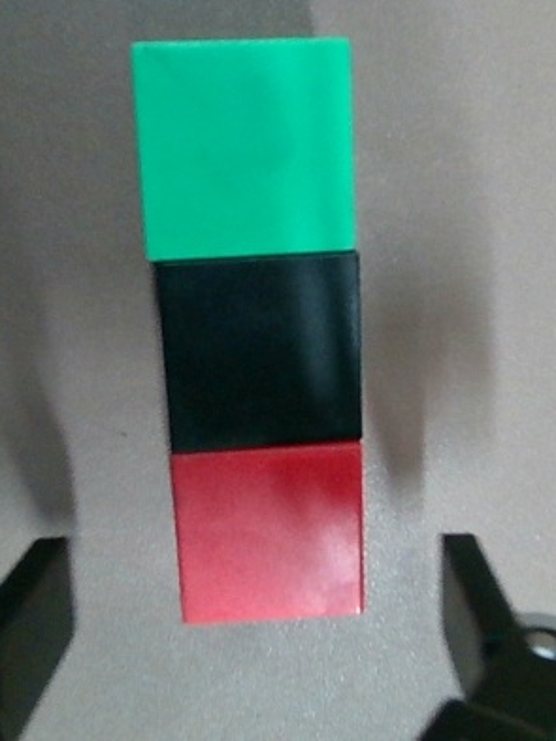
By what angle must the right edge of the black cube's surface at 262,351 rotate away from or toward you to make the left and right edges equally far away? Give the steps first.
Normal (right, down, forward): [0.07, 0.35, -0.93]
Result: Turn it 3 degrees toward me.
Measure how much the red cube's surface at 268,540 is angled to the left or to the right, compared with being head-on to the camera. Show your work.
Normal (right, down, forward): [0.07, 0.33, -0.94]
Result: 4 degrees right.
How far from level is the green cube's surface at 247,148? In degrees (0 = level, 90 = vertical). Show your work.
Normal (right, down, forward): [0.07, 0.30, -0.95]
Up: [0.06, 0.32, -0.94]
Result: 1 degree.
